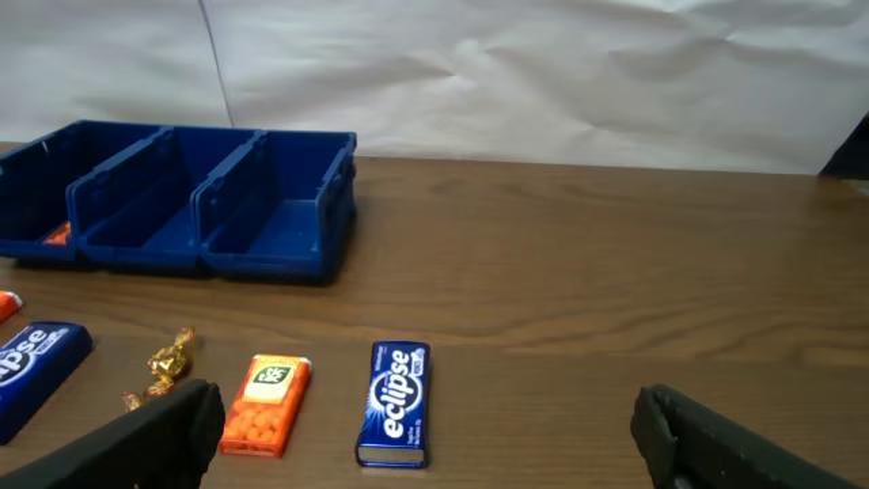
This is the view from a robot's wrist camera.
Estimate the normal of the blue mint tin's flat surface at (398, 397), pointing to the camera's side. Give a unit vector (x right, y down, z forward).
(0.03, -0.82, -0.58)
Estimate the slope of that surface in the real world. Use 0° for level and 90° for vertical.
1°
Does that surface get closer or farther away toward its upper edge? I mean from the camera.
farther away
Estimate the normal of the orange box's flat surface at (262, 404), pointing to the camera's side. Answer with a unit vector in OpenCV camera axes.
(0.03, -0.78, -0.63)
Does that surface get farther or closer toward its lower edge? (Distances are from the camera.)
closer
